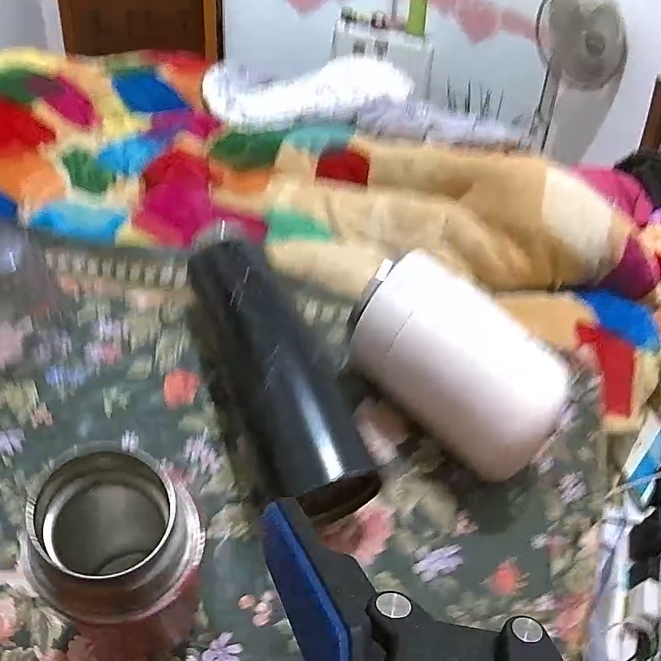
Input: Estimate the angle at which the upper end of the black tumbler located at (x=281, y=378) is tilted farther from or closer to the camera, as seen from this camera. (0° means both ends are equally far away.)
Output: farther by 38 degrees
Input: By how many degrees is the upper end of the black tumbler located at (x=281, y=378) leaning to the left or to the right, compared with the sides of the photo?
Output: left by 24 degrees
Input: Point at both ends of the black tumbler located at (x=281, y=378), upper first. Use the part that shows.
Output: (x=214, y=241) and (x=337, y=519)
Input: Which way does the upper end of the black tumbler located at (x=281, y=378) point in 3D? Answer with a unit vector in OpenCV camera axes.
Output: [-0.41, -0.70, 0.59]
